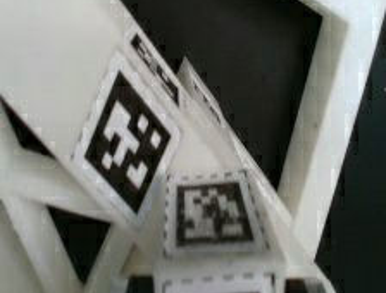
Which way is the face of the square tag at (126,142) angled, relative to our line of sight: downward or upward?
Down
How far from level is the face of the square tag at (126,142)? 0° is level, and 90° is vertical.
0 deg
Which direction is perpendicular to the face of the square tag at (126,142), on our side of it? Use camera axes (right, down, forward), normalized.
[0.08, 0.31, -0.95]
